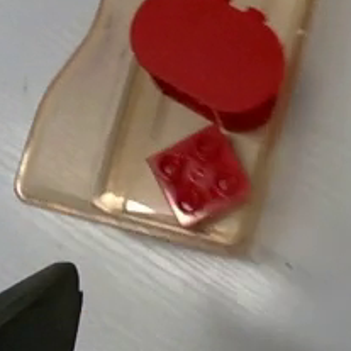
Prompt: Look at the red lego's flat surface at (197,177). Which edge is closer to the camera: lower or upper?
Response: the lower edge

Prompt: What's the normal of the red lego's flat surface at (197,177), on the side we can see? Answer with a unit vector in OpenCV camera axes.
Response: (-0.15, -0.15, -0.98)

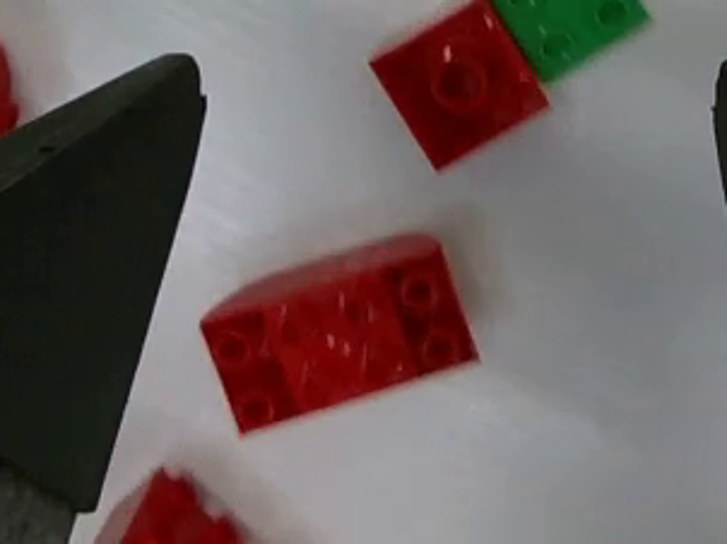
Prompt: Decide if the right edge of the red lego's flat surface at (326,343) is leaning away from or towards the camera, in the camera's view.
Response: towards the camera

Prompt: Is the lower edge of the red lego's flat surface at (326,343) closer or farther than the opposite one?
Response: farther

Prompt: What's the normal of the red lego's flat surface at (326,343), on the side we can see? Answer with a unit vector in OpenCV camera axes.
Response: (-0.13, 0.34, -0.93)

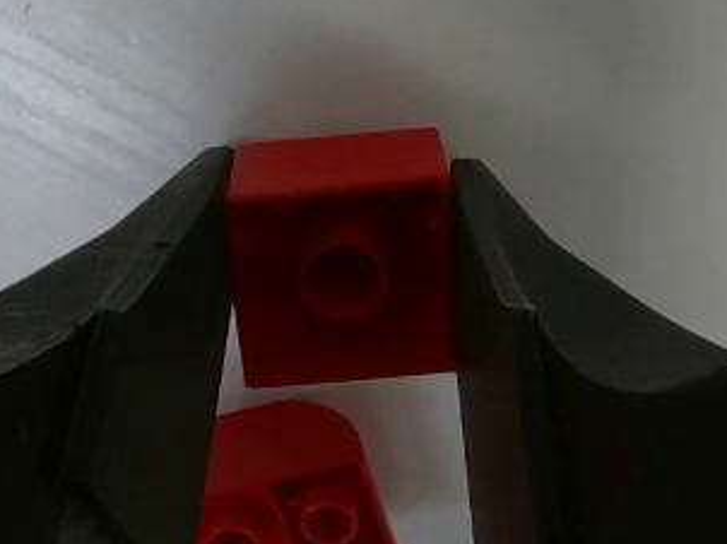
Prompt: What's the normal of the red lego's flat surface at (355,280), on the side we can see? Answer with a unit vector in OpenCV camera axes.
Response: (0.04, 0.50, -0.87)

